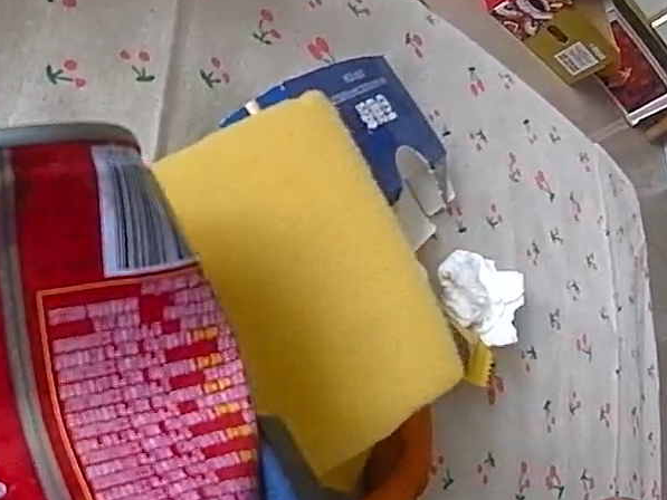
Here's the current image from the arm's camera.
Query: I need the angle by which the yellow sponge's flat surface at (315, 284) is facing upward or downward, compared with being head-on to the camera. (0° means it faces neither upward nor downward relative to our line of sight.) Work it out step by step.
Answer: Normal (right, down, forward): (0.34, -0.09, -0.94)
Result: 2° up.
